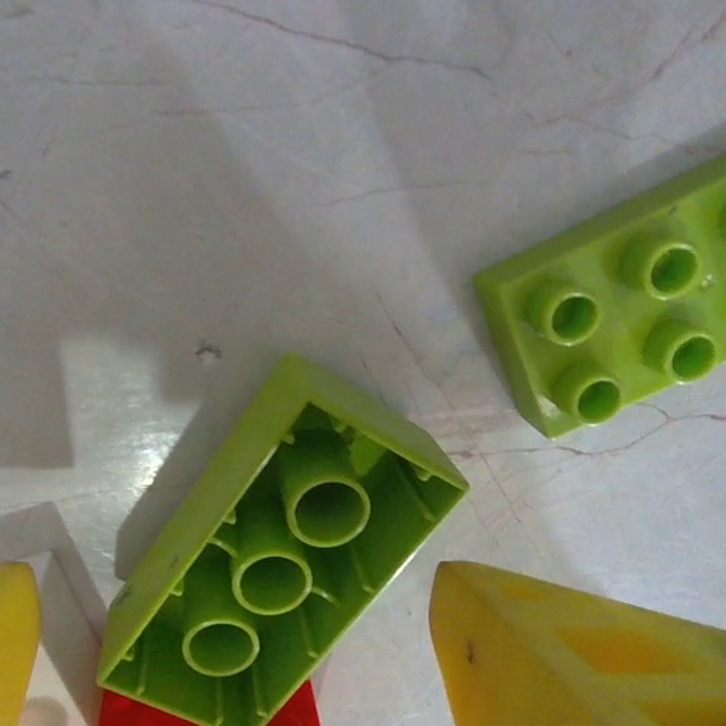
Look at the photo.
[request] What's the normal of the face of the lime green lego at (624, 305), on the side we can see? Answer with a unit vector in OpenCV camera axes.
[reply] (0.20, 0.28, -0.94)
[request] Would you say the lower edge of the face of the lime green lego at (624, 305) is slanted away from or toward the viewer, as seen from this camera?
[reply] away
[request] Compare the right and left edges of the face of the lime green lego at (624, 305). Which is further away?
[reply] right
